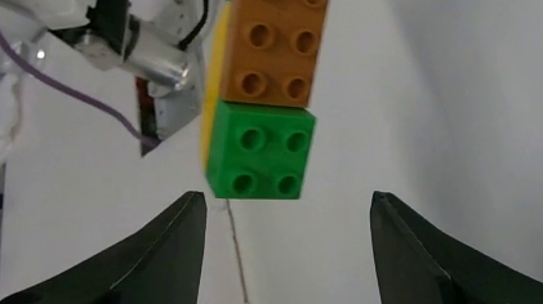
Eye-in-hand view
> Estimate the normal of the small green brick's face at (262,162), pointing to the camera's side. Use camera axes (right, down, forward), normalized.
(0.22, 0.35, -0.91)
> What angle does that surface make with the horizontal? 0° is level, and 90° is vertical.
65°
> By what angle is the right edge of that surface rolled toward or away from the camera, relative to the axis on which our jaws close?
Away from the camera by 15°
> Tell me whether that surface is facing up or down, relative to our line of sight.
Down
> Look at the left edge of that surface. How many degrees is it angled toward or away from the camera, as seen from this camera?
Toward the camera by 12°
